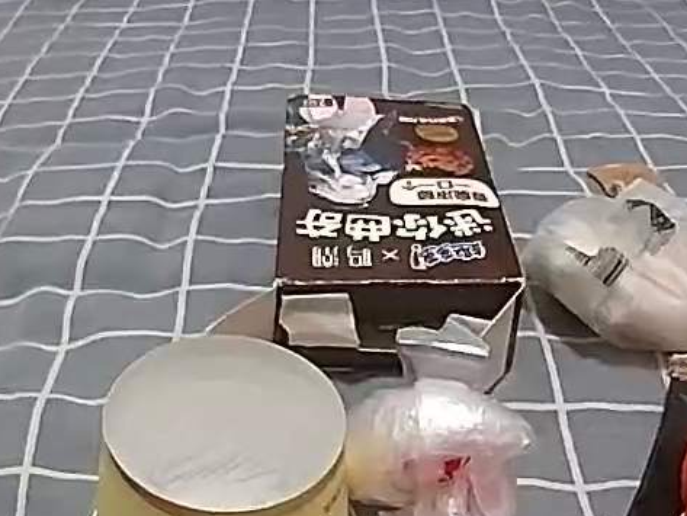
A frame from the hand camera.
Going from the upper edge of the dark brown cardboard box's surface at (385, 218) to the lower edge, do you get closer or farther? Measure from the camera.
Closer.
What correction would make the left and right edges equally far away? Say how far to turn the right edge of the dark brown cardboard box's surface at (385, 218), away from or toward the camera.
Turn it 4° toward the camera.
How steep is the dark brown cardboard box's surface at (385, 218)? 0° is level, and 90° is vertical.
2°.
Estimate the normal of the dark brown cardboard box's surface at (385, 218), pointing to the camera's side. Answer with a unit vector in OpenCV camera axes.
[0.01, -0.80, -0.60]
